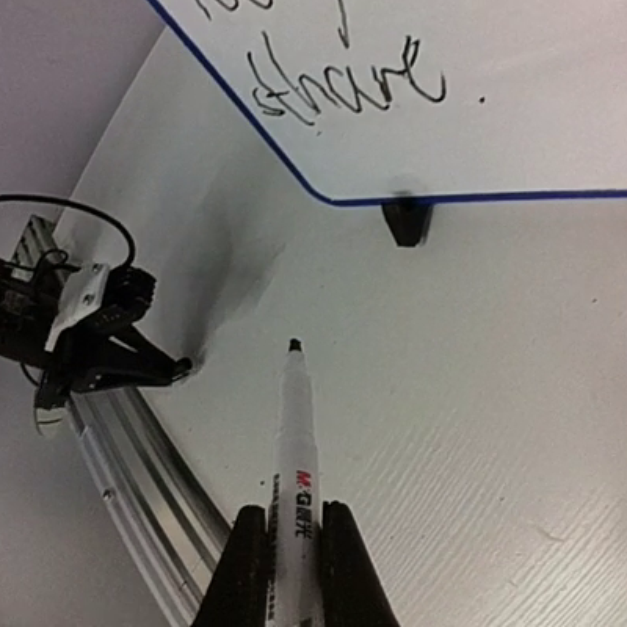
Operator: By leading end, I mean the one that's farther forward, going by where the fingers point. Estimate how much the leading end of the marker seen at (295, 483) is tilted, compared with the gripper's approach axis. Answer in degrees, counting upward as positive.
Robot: 1
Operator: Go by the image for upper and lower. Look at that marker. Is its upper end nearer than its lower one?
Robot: No.
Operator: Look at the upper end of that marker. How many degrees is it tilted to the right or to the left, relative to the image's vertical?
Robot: Right by 2°.
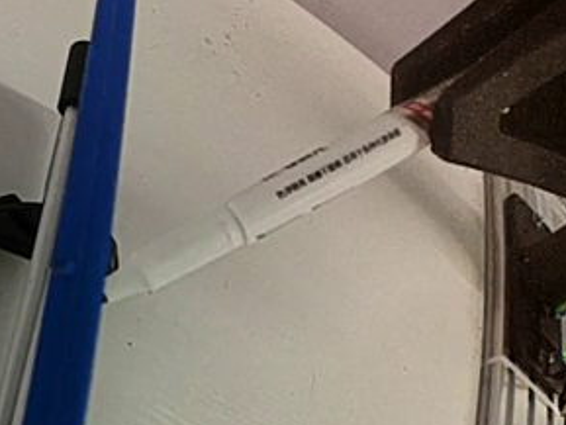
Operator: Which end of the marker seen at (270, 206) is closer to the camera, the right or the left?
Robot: Left.
